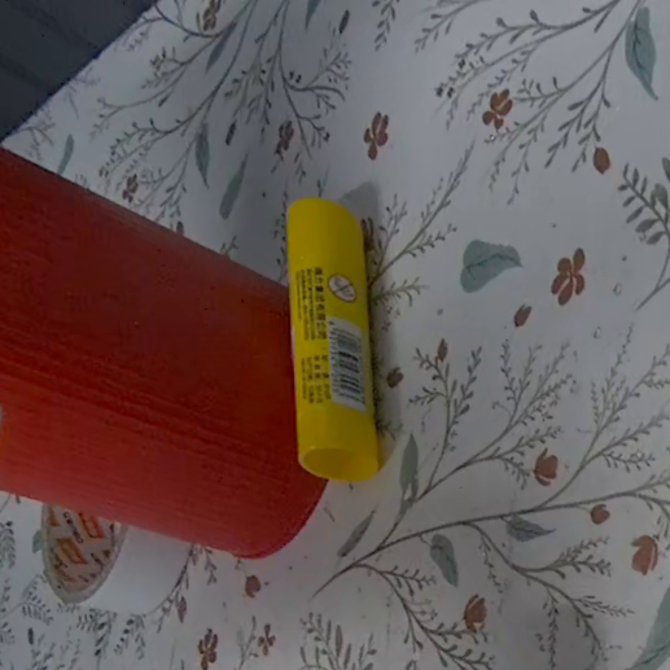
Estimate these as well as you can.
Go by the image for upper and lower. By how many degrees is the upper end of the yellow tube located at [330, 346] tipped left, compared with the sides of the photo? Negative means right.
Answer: 4
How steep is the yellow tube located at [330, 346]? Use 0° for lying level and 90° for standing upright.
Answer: 1°
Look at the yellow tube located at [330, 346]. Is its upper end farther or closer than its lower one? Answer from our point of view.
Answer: Farther
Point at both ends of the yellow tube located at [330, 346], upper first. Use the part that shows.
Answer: [321, 198] and [339, 480]
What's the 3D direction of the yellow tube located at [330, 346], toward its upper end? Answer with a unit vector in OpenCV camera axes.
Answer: [0.04, -0.83, 0.55]
